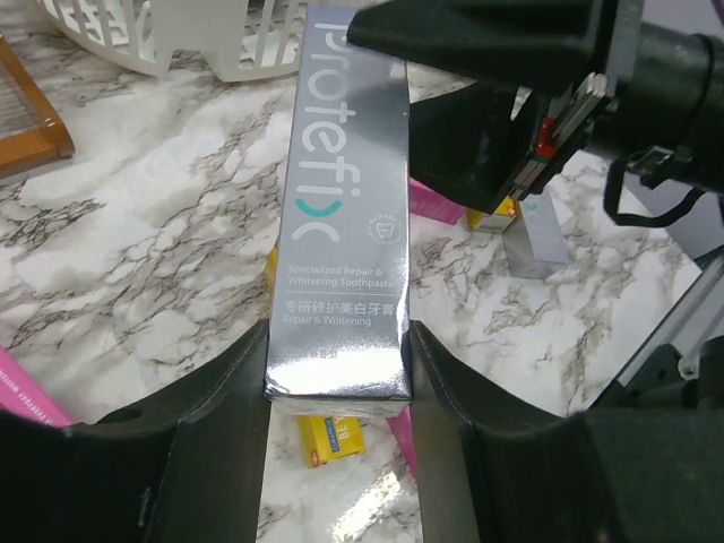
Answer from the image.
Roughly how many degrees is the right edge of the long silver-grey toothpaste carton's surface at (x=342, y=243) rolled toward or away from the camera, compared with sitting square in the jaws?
Away by 3°
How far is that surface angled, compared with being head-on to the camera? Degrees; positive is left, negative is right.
0
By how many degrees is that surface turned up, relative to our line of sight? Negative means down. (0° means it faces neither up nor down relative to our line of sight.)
29
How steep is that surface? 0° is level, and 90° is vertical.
16°
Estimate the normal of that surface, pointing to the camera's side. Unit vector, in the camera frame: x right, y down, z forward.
[0.05, -0.44, -0.90]
